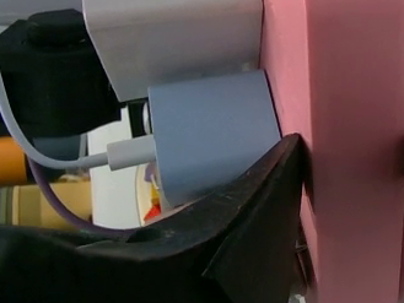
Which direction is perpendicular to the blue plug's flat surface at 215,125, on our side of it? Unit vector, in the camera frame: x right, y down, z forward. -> [-0.19, -0.33, -0.92]
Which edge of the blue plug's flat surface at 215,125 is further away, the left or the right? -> left
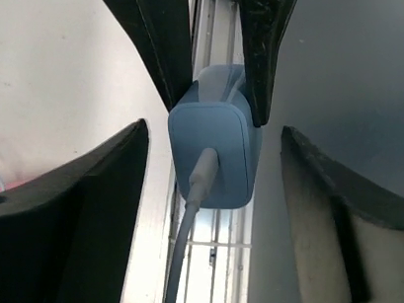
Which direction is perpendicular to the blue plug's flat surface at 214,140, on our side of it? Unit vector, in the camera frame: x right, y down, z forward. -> [-0.20, 0.45, -0.87]
